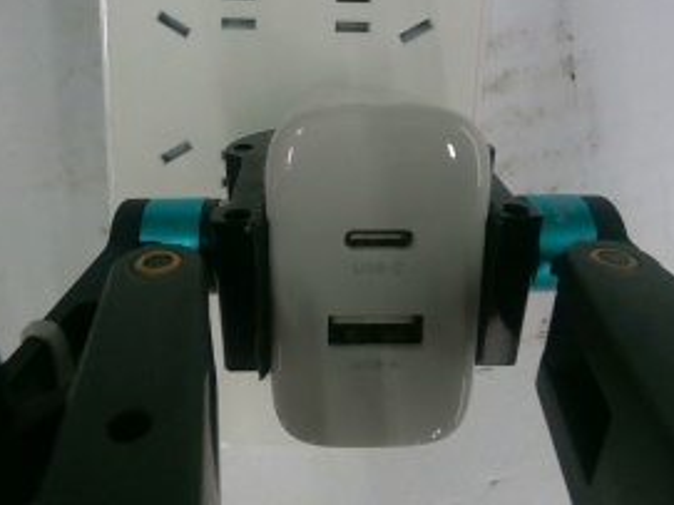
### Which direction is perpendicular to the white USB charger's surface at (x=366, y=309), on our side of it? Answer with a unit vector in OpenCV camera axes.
x=0.01, y=0.33, z=-0.94

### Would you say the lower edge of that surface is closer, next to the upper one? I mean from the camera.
No

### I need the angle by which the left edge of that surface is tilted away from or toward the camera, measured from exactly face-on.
Toward by 4°

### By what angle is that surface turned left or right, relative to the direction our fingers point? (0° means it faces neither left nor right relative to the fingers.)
Left by 3°

